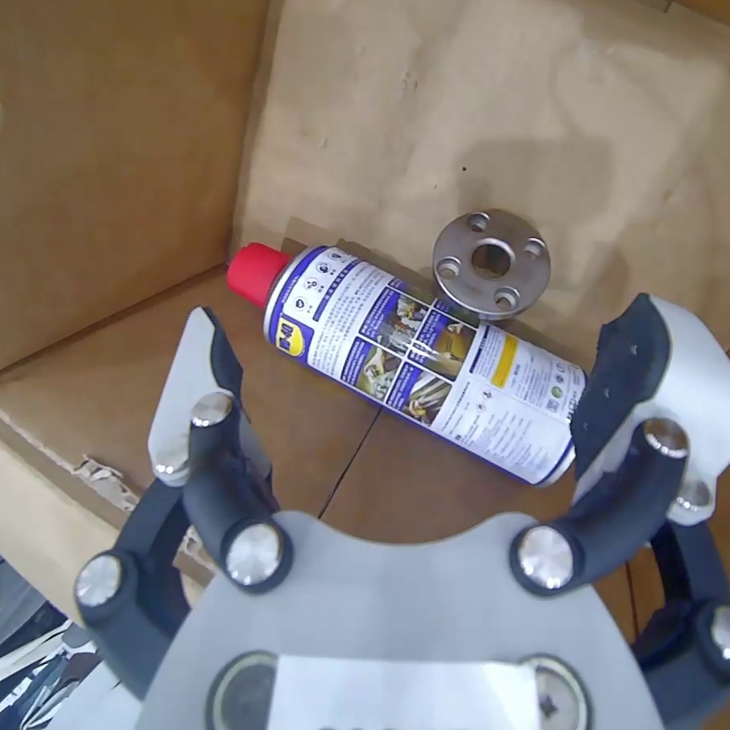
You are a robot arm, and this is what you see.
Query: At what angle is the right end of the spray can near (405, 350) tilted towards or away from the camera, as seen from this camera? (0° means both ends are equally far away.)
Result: 6° towards the camera
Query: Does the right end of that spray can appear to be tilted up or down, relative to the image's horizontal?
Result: down
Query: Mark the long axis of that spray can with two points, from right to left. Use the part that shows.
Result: (579, 445) and (234, 256)
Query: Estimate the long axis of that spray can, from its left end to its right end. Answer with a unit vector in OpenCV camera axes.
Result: [0.86, 0.49, -0.15]
